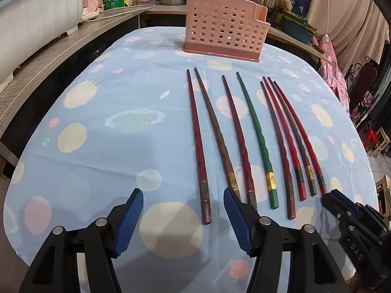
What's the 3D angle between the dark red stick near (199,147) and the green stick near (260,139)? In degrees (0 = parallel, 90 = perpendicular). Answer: 6°
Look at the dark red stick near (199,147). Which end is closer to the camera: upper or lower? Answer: the lower end
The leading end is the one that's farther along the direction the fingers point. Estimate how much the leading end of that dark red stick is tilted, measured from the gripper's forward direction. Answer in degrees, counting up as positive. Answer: 42
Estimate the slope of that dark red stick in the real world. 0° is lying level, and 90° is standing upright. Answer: 0°
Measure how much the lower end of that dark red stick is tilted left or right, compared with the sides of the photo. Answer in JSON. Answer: {"direction": "right", "degrees": 7}
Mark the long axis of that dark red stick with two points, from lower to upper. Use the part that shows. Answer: (207,224) and (187,69)
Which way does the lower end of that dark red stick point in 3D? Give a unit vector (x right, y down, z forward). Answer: (0.10, 0.84, -0.54)
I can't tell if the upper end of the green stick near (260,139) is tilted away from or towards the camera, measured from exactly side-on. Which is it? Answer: away
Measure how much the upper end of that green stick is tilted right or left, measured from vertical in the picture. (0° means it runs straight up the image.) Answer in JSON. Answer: {"direction": "left", "degrees": 15}
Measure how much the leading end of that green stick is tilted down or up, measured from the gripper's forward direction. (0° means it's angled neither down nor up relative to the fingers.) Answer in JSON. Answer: {"direction": "up", "degrees": 41}
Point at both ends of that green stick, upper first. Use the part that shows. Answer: (236,71) and (274,209)
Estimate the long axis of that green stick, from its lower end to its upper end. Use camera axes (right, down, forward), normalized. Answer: (0.00, -0.83, 0.56)
